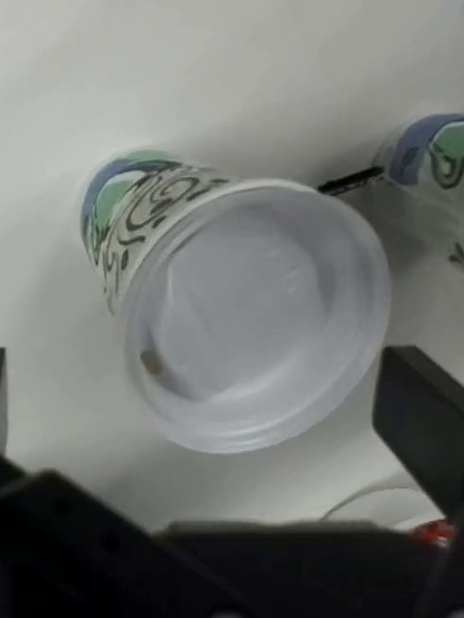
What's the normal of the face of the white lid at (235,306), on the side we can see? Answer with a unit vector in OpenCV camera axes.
(0.41, 0.39, -0.83)

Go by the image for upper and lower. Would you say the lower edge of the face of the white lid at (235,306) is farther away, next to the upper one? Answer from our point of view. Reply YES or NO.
YES

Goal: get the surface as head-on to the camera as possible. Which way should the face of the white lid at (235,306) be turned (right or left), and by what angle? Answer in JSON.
{"turn": "left", "degrees": 27}

